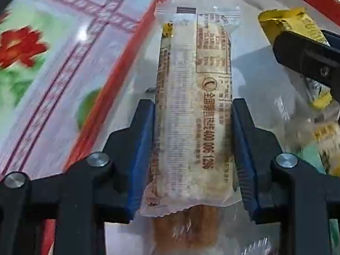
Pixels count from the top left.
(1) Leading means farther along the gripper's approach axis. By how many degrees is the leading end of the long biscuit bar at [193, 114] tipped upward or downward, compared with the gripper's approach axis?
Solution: up by 50 degrees
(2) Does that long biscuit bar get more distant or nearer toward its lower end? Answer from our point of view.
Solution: nearer
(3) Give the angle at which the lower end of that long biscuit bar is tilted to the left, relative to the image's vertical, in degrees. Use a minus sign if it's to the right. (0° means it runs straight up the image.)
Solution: 1
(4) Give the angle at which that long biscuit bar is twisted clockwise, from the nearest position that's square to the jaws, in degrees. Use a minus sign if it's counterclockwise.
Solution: 2
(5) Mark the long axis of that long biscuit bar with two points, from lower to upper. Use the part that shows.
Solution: [190, 220] and [195, 7]
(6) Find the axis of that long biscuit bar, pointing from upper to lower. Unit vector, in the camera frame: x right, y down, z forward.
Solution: x=-0.04, y=0.99, z=-0.10
